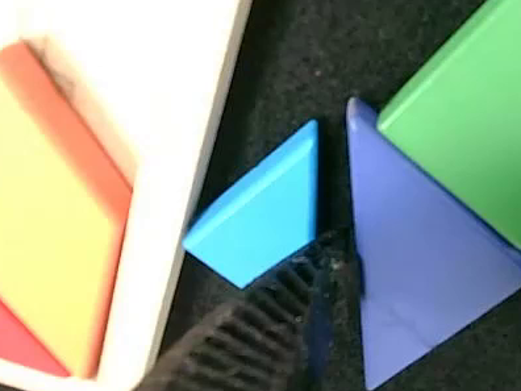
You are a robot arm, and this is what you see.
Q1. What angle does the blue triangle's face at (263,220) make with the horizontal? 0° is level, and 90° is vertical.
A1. 2°

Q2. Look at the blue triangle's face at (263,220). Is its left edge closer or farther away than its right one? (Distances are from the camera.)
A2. farther away

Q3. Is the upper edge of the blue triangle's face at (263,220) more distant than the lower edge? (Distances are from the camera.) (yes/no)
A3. no

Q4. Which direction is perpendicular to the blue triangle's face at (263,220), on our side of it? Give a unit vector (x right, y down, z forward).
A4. x=-0.23, y=0.55, z=-0.80

